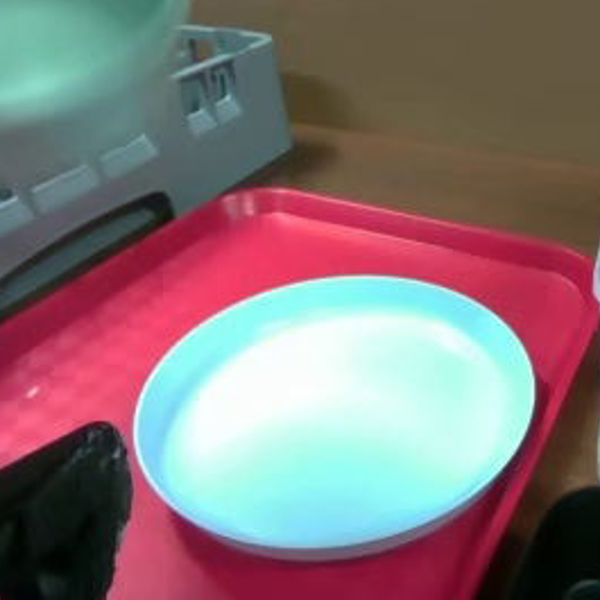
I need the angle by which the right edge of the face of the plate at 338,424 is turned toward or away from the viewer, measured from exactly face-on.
Toward by 8°
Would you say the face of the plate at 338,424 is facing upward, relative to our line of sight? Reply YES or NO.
YES
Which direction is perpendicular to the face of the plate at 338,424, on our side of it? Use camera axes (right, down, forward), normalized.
[-0.11, -0.82, -0.56]
